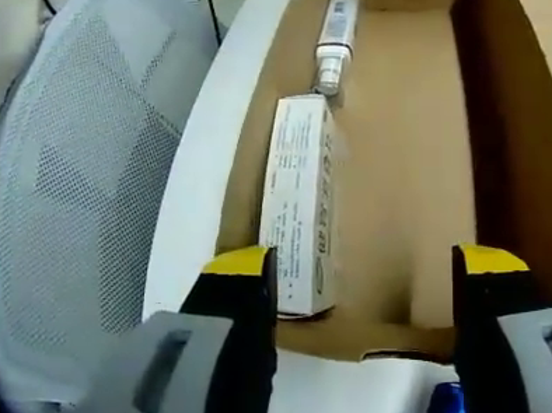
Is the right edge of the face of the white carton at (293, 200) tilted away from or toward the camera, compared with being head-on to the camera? Toward the camera
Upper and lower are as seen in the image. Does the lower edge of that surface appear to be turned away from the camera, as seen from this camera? No
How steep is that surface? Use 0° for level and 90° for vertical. 2 deg
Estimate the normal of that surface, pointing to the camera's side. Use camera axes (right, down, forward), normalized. [-0.32, -0.25, -0.91]
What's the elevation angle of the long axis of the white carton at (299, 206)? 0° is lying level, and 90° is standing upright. 3 deg
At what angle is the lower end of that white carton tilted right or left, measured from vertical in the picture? Right by 1 deg
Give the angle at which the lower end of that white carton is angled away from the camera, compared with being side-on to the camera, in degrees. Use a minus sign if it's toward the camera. -15
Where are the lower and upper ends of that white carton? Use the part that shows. (304, 318) and (301, 92)
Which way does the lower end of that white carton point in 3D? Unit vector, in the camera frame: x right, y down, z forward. [-0.03, 0.98, -0.21]
